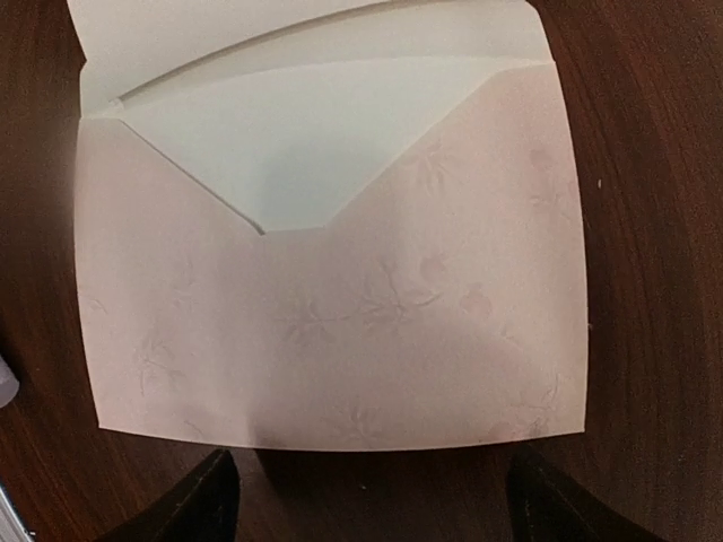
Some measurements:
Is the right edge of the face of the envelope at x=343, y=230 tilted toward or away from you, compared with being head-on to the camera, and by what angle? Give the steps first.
Normal (right, down, forward): x=-0.06, y=0.03, z=-1.00
Result: 6° toward.
